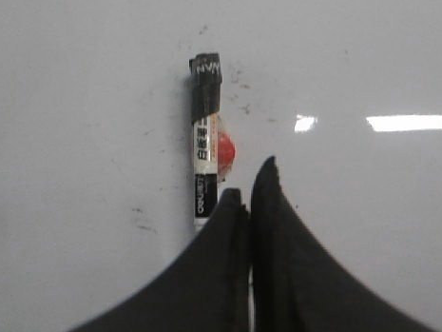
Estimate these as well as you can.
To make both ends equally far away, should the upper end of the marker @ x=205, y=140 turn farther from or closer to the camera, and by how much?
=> Turn it closer to the camera by 3°.
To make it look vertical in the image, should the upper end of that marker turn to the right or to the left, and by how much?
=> 0°.
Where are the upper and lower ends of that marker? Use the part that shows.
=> x=205, y=53 and x=204, y=229
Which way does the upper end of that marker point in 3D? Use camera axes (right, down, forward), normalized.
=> x=0.00, y=-1.00, z=-0.01
